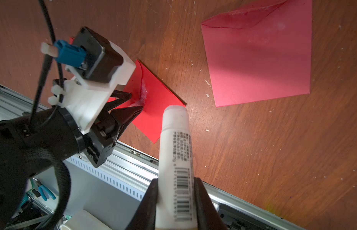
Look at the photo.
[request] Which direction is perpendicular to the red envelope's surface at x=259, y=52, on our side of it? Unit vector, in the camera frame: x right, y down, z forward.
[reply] x=-0.33, y=0.36, z=-0.87
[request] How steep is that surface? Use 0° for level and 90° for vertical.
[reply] 0°
